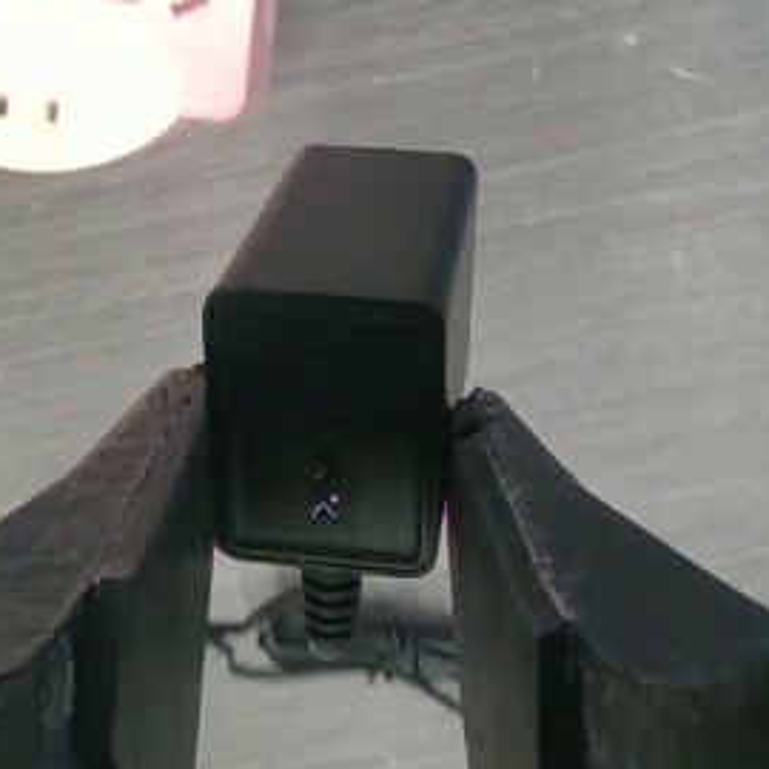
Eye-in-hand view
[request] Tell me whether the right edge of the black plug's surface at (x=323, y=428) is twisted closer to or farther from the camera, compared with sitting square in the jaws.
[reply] closer to the camera
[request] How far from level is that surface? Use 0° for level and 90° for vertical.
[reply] 16 degrees
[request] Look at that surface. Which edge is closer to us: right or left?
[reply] the right edge
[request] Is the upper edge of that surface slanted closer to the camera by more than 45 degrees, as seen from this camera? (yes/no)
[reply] no
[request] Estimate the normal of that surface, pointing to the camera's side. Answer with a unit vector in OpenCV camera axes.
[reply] [-0.15, 0.46, -0.87]
